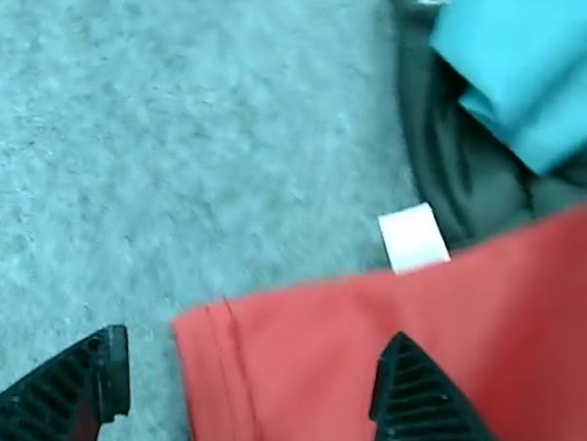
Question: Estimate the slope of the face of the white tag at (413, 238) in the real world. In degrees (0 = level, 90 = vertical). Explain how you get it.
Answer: Normal (right, down, forward): x=0.06, y=-0.21, z=-0.98
Up: x=0.19, y=-0.15, z=-0.97
Result: 8 deg.

